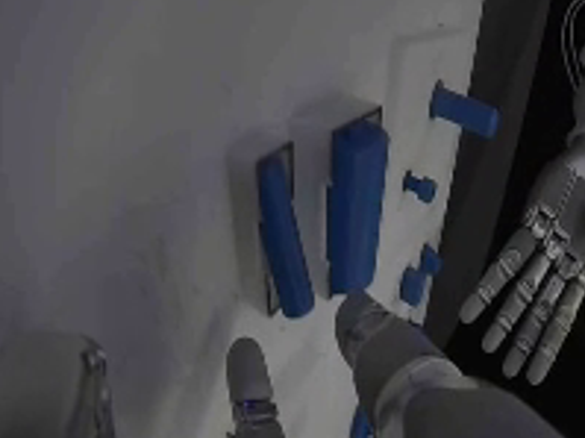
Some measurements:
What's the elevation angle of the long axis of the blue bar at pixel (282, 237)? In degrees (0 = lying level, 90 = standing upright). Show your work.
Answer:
Ends: lower (297, 317); upper (267, 154)
Axis, upper to lower (right, down, forward): (0.20, 0.95, 0.24)
Up: (0.78, 0.27, -0.57)
Result: 17°
